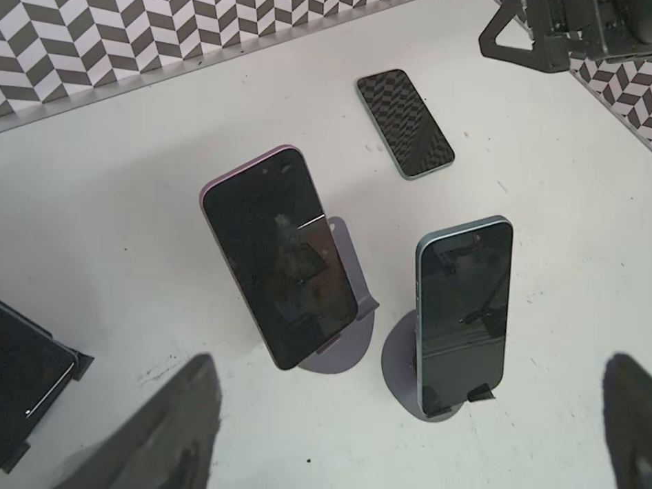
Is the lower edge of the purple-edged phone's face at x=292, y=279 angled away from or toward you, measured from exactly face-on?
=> Away.
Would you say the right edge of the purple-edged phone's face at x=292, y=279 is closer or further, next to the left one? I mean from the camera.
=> Further.
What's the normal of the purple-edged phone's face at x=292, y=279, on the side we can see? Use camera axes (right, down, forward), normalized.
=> x=0.39, y=0.37, z=-0.85
